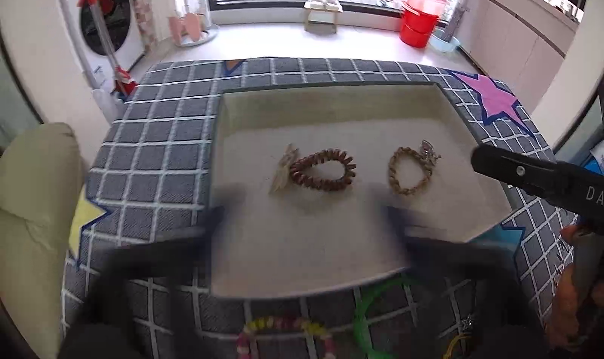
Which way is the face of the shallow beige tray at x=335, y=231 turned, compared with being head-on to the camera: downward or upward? up
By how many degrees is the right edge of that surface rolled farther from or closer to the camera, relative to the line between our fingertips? farther by 3°
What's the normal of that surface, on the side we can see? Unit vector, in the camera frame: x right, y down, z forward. (0.05, -0.50, -0.87)
